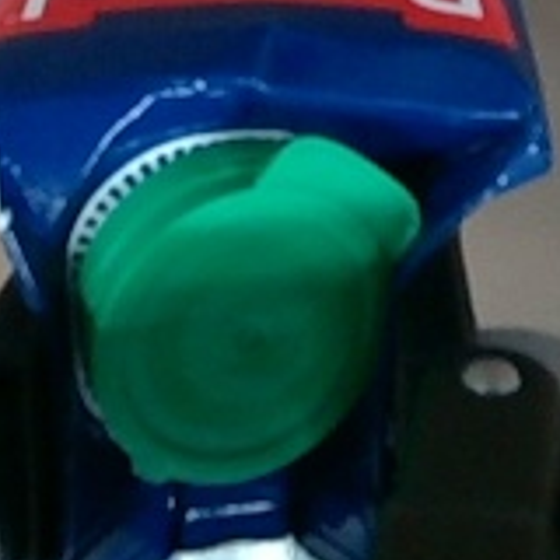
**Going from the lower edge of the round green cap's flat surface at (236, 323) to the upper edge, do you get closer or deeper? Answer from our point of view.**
Closer

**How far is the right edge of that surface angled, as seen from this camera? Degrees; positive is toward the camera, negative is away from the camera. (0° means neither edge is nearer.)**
-7

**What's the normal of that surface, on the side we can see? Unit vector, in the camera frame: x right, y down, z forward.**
x=0.14, y=0.37, z=-0.92

